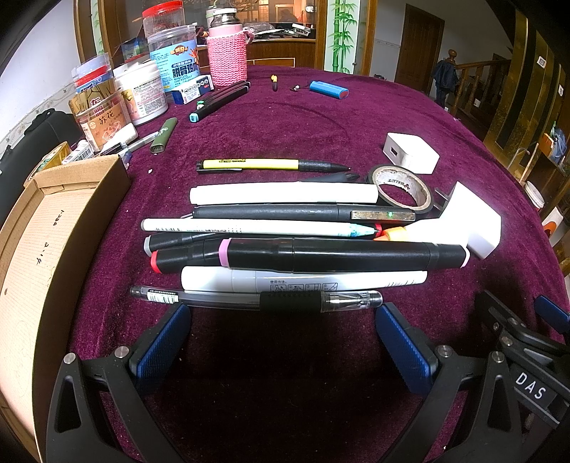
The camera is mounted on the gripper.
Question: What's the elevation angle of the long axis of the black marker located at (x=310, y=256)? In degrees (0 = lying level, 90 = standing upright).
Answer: 3 degrees

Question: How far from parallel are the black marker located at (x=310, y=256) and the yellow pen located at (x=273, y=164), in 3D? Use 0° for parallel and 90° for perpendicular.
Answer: 4 degrees

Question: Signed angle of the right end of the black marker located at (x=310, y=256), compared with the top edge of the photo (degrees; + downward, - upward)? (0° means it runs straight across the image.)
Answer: 1

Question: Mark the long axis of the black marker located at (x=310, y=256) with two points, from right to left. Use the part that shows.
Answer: (x=467, y=257) and (x=151, y=250)

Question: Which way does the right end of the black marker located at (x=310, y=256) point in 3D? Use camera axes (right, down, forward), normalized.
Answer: [1.00, 0.02, -0.08]

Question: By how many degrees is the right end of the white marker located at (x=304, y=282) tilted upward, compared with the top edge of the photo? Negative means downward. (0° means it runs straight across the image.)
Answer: 0

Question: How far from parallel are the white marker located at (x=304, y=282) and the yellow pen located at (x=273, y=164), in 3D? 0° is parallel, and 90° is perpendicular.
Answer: 2 degrees

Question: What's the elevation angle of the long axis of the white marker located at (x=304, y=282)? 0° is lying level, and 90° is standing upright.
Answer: 1 degree

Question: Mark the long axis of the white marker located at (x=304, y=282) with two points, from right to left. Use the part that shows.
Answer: (x=427, y=277) and (x=180, y=278)

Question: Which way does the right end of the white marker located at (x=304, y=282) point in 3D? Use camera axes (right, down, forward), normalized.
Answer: [1.00, 0.00, -0.01]

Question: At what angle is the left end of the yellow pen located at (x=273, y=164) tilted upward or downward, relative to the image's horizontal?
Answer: 1 degree up

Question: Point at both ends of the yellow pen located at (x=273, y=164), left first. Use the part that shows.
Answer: (x=196, y=166) and (x=349, y=168)

